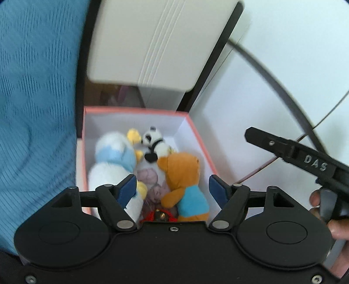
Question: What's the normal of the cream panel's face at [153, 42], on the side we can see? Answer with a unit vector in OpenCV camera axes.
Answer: (0.34, 0.76, -0.55)

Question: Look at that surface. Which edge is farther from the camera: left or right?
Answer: Right

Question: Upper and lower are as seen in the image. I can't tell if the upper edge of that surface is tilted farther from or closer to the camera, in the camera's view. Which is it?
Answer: Closer

